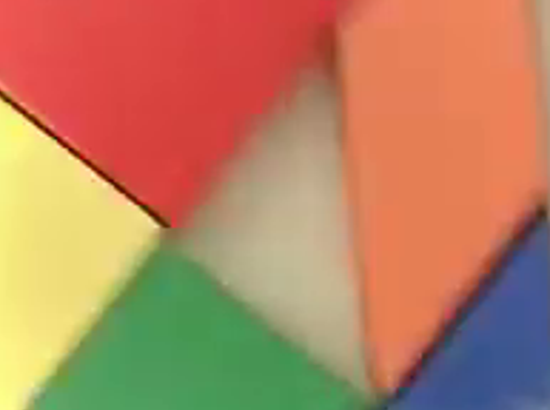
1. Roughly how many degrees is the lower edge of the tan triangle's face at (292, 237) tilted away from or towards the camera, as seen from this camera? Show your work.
Normal (right, down, forward): (0.17, 0.03, -0.98)
Result: away from the camera by 3 degrees
